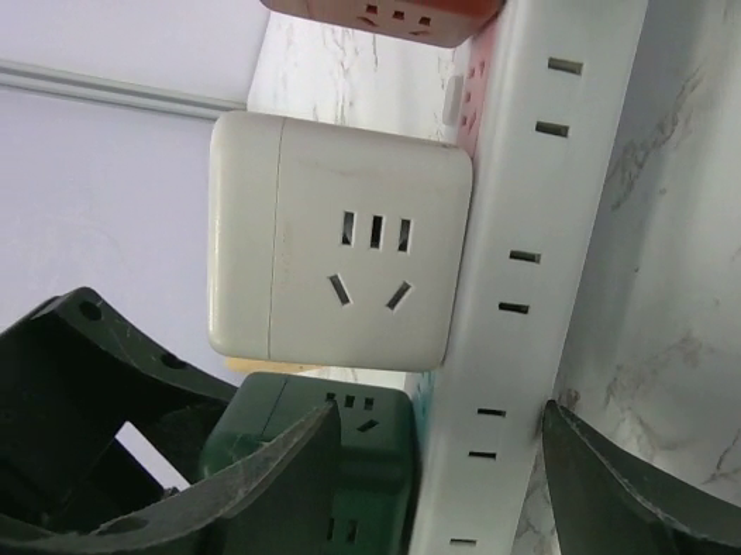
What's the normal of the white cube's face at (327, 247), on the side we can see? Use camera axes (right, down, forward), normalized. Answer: x=0.01, y=0.18, z=-0.98
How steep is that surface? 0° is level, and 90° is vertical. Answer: 72°
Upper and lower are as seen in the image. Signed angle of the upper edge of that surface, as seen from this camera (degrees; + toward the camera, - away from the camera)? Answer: 7
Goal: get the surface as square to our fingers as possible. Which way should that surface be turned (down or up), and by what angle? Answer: Turn it down by 33°
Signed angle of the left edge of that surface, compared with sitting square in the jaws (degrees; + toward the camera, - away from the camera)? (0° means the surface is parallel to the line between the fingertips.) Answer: 8
